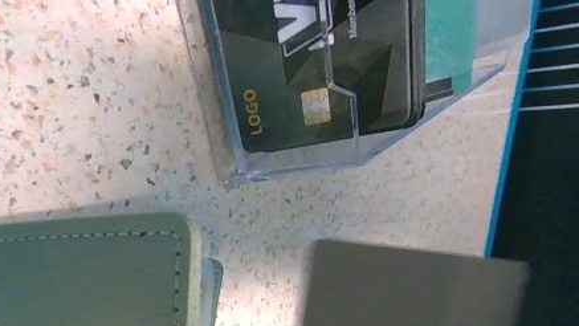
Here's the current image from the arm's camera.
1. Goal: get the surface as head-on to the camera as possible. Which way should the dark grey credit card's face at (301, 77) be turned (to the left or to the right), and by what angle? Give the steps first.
Normal (right, down, forward): [-0.11, 0.31, -0.95]
Result: turn it to the right by 5°
